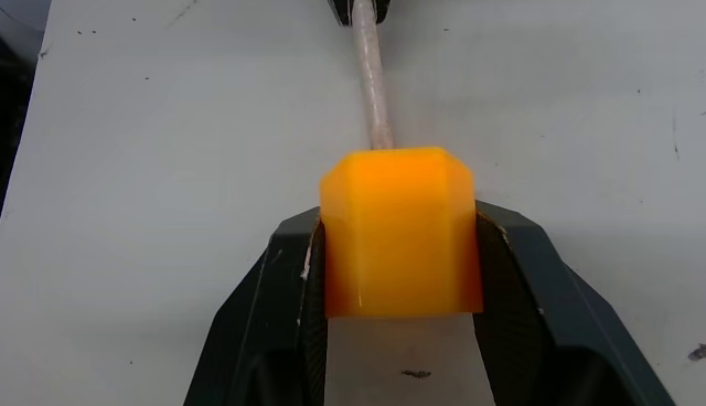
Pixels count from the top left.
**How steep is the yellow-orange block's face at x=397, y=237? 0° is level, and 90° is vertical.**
4 degrees

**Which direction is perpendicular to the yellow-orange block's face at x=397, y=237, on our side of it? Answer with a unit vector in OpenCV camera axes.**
[-0.06, -0.19, -0.98]

